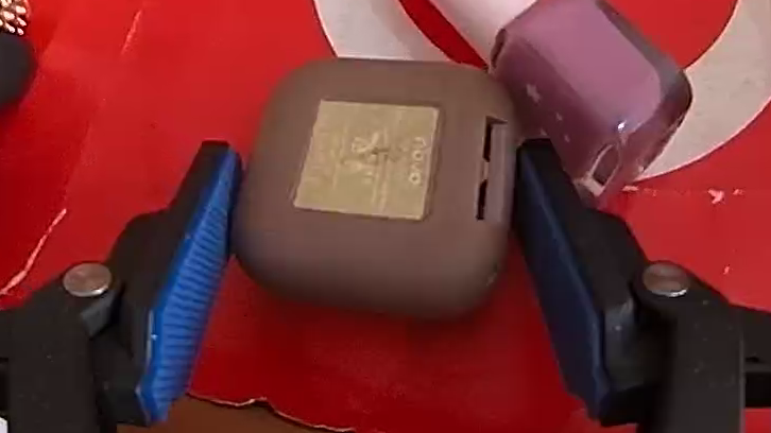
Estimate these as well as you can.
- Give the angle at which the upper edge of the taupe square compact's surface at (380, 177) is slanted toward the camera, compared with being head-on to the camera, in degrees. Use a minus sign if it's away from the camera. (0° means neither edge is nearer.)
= -23
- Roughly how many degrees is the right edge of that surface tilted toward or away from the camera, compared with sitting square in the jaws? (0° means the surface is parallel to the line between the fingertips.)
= toward the camera by 8 degrees
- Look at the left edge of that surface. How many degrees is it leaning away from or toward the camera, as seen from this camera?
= away from the camera by 8 degrees
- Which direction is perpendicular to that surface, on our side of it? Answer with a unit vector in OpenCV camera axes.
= x=-0.12, y=-0.33, z=-0.94
